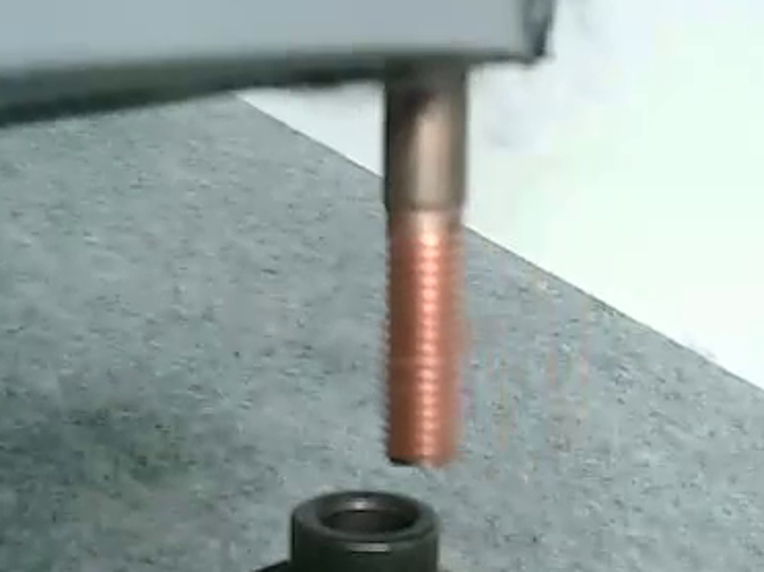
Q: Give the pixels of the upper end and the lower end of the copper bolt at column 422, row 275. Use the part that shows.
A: column 427, row 70 and column 418, row 465
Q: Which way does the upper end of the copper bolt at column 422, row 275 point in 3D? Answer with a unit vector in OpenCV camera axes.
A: [0.02, -1.00, 0.09]
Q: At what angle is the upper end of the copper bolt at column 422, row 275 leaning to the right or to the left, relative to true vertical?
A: 16 deg left
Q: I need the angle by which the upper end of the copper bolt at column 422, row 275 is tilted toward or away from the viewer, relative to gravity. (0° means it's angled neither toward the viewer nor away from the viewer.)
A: 31 deg away
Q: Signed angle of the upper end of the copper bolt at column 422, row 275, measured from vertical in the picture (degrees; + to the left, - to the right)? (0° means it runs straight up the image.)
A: -1
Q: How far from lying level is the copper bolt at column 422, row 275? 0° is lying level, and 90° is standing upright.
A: 56 deg
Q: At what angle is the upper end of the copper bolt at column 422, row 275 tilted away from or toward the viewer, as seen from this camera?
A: 6 deg away
